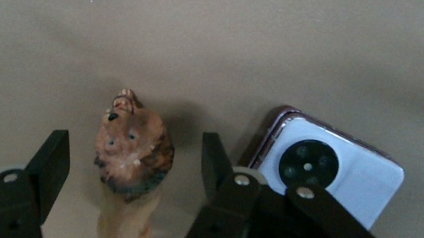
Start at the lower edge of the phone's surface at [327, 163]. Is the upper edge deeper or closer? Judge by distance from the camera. closer
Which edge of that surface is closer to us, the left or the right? left
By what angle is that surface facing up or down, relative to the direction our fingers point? 3 deg down
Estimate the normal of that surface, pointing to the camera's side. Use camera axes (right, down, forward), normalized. x=0.26, y=0.36, z=-0.90
